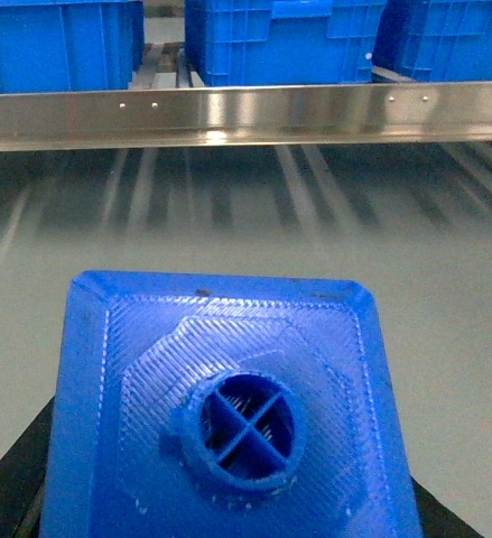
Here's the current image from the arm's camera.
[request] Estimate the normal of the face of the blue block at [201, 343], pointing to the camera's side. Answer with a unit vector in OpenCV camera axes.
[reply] [0.22, -0.28, -0.94]
